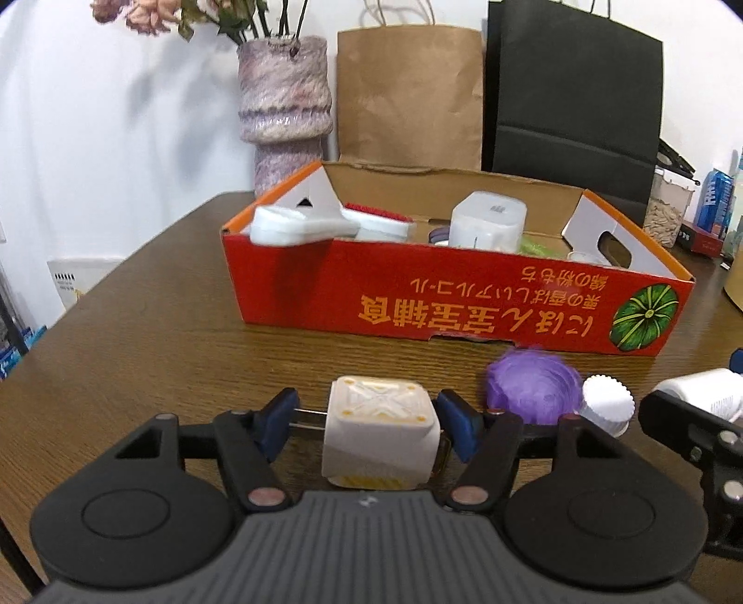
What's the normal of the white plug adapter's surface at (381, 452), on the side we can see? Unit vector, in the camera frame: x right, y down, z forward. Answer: x=-0.05, y=0.20, z=-0.98
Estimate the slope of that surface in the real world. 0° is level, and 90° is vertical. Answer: 68 degrees
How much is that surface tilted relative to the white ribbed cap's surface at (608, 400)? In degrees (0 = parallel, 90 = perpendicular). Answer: 66 degrees
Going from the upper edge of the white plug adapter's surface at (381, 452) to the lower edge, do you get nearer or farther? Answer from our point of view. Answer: farther
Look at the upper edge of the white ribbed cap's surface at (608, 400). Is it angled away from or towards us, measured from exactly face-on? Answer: away
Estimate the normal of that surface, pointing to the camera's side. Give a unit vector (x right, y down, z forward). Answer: x=-0.01, y=-0.81, z=-0.59
